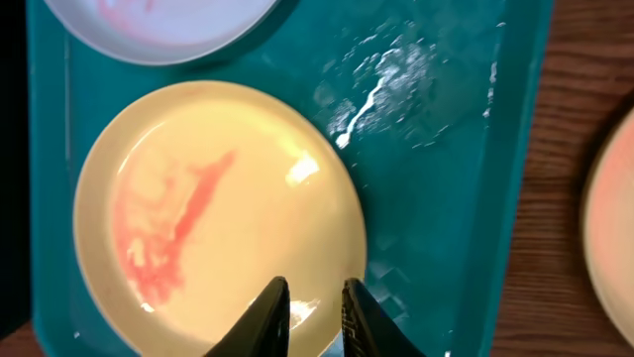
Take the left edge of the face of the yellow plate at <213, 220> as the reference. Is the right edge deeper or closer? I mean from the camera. closer
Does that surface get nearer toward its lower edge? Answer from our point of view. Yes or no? no
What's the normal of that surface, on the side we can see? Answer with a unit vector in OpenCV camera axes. (-0.18, 0.13, -0.97)
